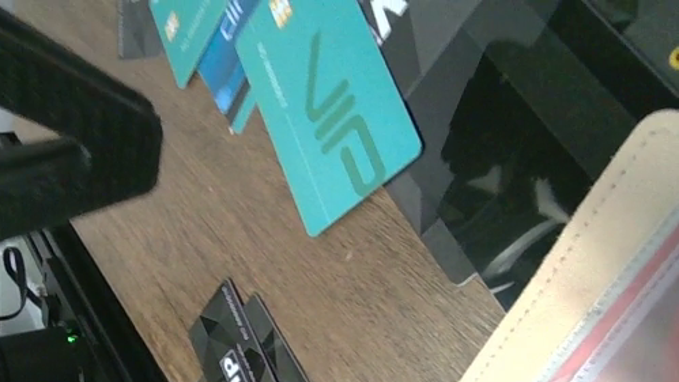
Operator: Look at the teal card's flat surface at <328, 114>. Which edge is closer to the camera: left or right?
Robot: Right.
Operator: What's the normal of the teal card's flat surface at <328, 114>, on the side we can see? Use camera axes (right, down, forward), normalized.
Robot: x=-0.70, y=0.01, z=-0.71
